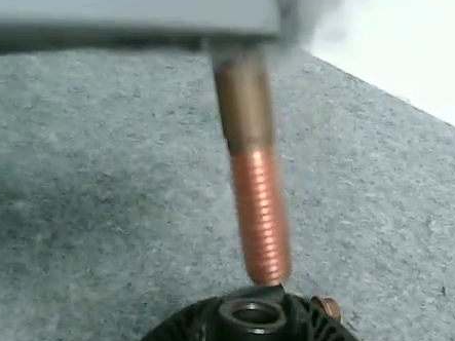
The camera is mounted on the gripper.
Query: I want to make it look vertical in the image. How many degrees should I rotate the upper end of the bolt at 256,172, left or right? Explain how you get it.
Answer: Ends: upper 237,51; lower 273,285
Result: turn it 9° right
